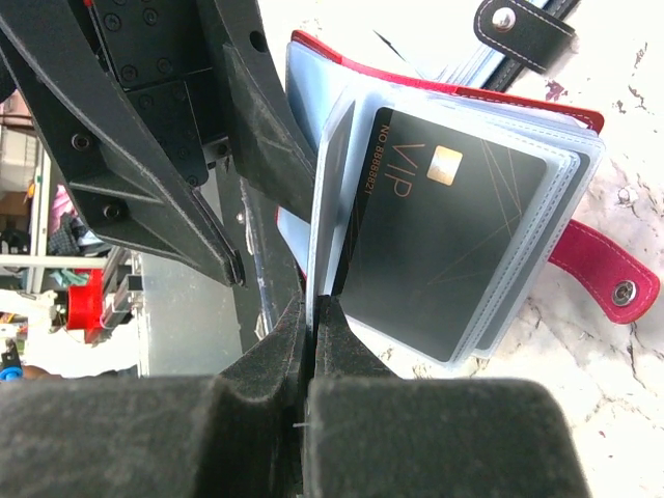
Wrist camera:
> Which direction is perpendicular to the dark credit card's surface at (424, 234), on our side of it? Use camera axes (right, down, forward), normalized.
x=-0.44, y=0.38, z=-0.81
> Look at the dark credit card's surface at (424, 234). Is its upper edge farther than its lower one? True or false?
false
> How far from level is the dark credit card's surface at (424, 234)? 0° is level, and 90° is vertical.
33 degrees
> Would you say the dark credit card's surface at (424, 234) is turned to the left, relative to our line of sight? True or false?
true
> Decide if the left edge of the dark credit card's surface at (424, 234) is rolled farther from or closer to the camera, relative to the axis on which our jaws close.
farther
